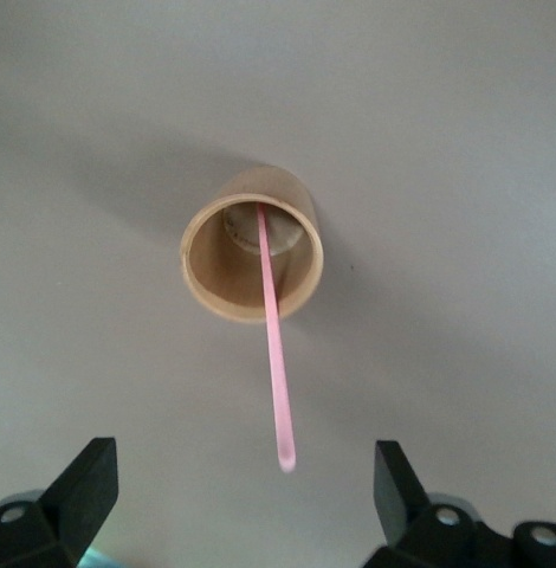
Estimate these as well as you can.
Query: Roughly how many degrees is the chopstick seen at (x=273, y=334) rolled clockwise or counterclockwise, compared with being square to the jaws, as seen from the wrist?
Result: counterclockwise by 7°
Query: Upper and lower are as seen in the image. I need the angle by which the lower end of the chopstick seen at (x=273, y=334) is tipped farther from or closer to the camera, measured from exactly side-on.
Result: closer to the camera by 35°
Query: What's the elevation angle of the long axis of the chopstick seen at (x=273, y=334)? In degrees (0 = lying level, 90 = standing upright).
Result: 58°
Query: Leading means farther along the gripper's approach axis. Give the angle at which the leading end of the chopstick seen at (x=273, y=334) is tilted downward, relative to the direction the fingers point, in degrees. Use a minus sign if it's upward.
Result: -45
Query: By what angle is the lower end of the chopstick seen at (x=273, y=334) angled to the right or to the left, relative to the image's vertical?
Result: to the right by 6°
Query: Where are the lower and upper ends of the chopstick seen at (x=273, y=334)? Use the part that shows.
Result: (x=288, y=472) and (x=259, y=204)
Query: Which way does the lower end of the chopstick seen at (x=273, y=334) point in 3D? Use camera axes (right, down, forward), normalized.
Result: (0.10, 0.78, -0.62)
